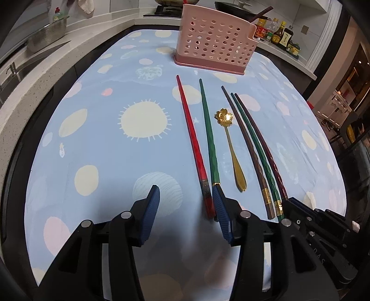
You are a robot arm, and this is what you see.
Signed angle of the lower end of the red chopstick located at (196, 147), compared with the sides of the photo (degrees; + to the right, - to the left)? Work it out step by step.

Ends: lower (212, 220); upper (177, 75)
Result: 14

